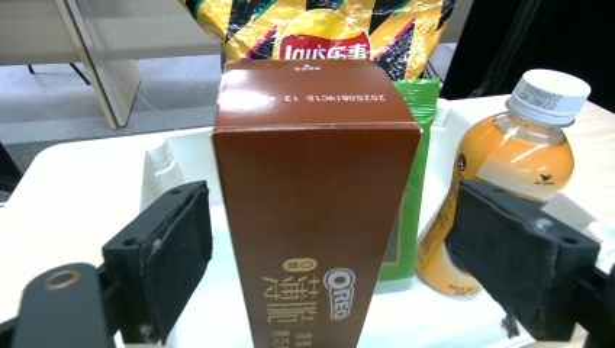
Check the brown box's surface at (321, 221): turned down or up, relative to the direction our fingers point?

down

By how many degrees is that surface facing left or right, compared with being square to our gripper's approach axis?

right by 4 degrees

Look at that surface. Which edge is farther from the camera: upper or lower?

lower

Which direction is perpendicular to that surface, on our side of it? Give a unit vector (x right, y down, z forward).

[0.07, 0.63, -0.78]

